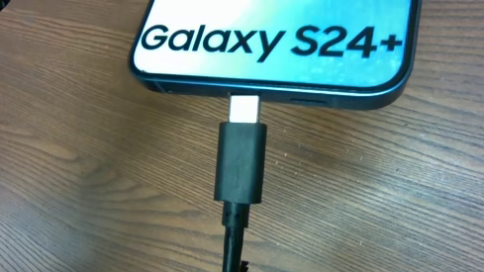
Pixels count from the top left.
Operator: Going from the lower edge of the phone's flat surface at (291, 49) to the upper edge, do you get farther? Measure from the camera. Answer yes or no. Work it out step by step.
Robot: Normal (right, down, forward): [-0.22, -0.34, -0.92]
Result: Yes.
